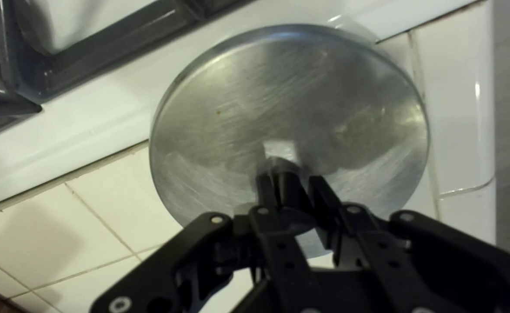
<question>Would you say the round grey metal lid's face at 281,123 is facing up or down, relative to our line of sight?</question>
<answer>Down</answer>
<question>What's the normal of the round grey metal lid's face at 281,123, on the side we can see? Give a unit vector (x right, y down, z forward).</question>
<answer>[0.00, 0.57, -0.82]</answer>
